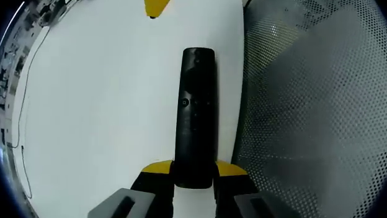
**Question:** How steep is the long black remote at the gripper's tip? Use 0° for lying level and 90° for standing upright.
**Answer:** 0 degrees

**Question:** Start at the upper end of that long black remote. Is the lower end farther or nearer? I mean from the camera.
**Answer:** Nearer

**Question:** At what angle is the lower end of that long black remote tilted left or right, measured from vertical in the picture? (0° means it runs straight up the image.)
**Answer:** Left by 2 degrees

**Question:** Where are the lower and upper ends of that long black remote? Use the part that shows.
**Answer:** (194, 188) and (199, 47)

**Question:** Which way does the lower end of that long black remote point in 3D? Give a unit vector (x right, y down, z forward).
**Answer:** [-0.04, 0.98, -0.20]

